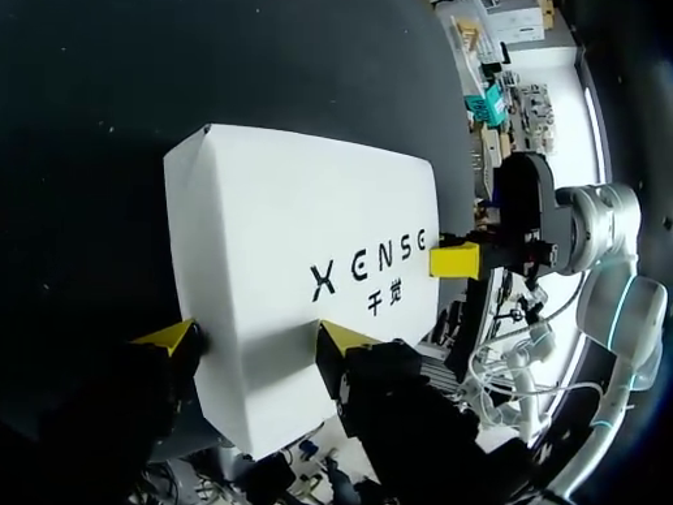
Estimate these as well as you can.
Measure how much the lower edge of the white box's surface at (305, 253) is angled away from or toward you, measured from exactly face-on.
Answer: 6° away.
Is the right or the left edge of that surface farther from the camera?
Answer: Right.
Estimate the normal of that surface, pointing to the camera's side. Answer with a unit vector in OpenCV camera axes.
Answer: [0.75, 0.07, -0.65]
